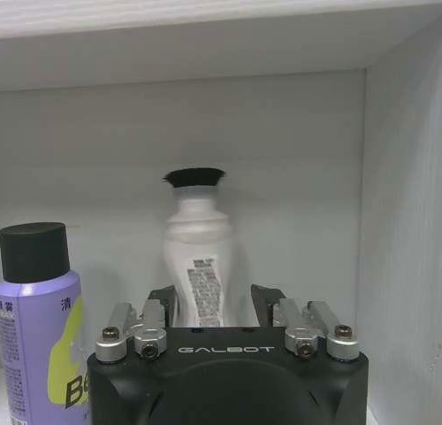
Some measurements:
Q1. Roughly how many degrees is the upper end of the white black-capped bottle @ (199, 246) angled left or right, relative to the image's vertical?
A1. Left by 4°.

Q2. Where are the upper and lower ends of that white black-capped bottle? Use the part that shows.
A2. (194, 168) and (204, 326)

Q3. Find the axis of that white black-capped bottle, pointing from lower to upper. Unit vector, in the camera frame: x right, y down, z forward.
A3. [-0.08, -0.99, 0.10]

